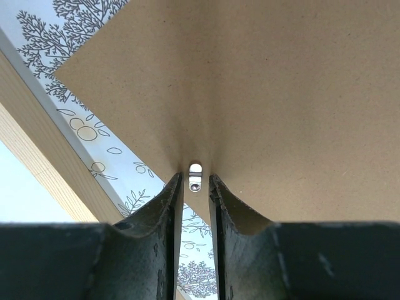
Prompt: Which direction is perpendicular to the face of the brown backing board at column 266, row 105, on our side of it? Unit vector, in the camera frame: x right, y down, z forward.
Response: (0.00, 0.55, -0.84)

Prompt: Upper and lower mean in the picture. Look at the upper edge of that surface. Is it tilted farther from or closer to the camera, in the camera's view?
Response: Closer.

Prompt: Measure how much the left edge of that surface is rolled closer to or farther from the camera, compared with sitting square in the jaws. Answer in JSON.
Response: {"direction": "farther", "degrees": 1}

